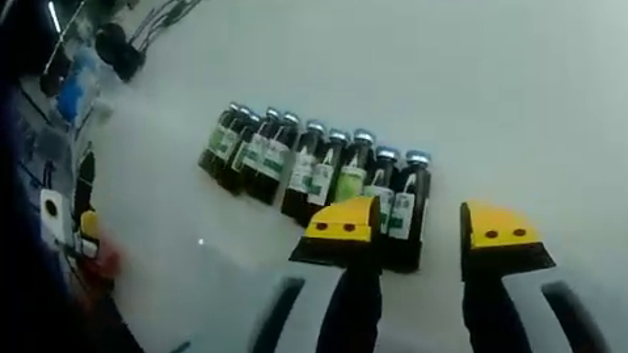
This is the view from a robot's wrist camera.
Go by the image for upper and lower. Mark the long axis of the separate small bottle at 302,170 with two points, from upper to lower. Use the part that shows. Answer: 317,121 and 290,219
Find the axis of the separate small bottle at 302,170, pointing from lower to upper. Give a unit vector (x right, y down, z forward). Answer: x=0.28, y=-0.95, z=0.16
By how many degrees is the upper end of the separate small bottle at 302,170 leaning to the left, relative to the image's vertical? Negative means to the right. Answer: -15
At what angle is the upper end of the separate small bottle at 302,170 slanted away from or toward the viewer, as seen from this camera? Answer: away by 10 degrees
